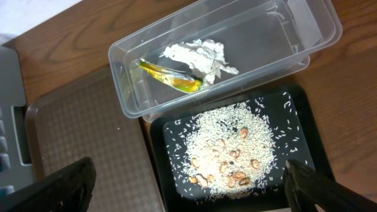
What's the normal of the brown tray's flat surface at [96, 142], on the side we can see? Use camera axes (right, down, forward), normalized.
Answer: [-0.24, -0.07, -0.97]
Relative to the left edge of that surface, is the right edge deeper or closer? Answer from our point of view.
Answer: Closer.
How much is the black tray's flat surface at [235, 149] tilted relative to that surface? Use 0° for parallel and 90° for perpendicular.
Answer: 1°.
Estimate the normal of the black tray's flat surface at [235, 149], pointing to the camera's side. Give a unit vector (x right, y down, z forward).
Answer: [-0.25, -0.07, -0.97]
